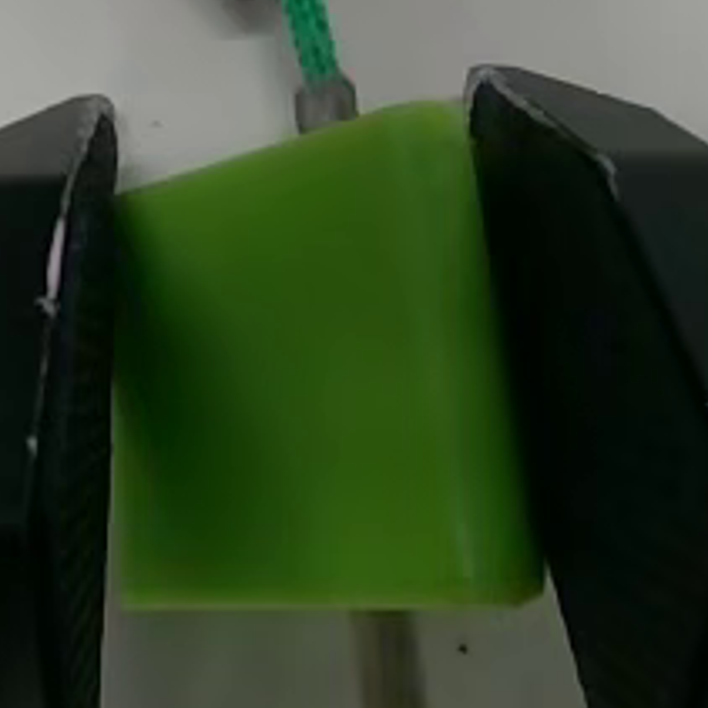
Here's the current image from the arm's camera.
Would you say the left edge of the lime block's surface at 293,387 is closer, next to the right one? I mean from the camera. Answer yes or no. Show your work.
Normal (right, down, forward): x=-0.51, y=0.02, z=-0.86
Result: no

